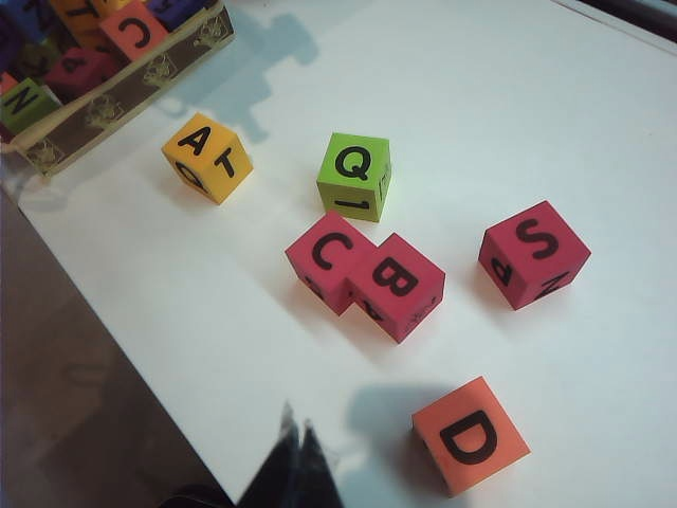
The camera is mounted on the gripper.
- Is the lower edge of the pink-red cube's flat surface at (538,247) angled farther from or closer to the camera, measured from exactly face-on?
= Closer
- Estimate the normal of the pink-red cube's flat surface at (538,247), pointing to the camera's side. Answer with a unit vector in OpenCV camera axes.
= (-0.16, -0.44, -0.88)
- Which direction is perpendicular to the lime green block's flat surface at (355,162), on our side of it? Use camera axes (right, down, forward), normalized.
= (-0.15, -0.44, -0.89)
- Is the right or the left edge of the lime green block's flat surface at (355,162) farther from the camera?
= Left
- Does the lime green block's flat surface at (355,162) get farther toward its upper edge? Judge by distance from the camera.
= Yes
